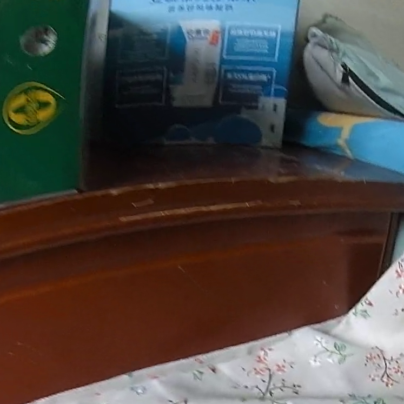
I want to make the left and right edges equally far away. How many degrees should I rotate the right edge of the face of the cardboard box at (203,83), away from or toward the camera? Turn it 6 degrees away from the camera
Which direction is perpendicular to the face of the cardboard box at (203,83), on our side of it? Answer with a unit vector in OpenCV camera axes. (-0.10, 0.24, -0.97)
